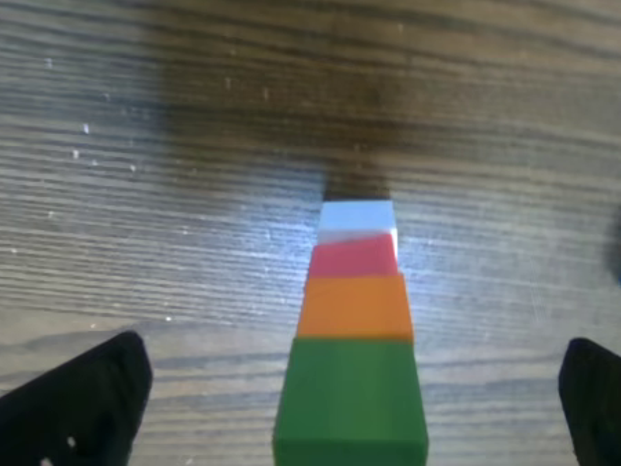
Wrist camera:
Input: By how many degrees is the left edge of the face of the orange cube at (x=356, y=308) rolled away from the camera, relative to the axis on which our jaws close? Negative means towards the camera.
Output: 3
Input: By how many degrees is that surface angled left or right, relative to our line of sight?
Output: Left by 2°.
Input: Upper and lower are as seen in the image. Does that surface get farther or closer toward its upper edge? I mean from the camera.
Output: Farther.
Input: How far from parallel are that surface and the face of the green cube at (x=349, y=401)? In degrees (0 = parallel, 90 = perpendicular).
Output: 1°.
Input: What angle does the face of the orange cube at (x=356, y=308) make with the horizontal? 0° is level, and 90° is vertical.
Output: 88°.
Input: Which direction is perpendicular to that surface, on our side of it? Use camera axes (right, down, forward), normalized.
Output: (-0.07, -0.90, -0.43)
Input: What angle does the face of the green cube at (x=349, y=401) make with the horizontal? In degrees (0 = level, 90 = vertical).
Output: 87°.
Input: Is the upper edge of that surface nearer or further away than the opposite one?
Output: Further away.
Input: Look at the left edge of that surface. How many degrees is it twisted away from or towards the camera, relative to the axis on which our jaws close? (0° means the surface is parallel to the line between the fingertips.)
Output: Away from the camera by 1°.
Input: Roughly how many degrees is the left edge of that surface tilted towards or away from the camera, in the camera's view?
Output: Away from the camera by 1°.
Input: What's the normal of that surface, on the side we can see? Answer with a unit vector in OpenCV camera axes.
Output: (-0.05, -0.90, -0.44)
